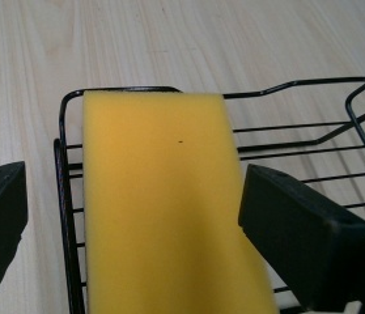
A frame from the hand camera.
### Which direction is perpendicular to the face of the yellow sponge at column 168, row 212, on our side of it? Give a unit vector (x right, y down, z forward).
x=0.32, y=-0.38, z=-0.87

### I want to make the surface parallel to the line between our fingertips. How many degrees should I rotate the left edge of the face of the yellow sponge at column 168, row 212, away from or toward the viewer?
turn it away from the viewer by 4 degrees

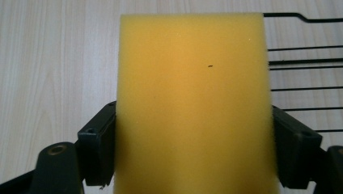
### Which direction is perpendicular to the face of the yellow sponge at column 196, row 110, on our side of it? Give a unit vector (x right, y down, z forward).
x=-0.01, y=-0.08, z=-1.00

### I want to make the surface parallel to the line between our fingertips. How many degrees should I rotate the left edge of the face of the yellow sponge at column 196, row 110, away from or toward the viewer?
turn it toward the viewer by 1 degree

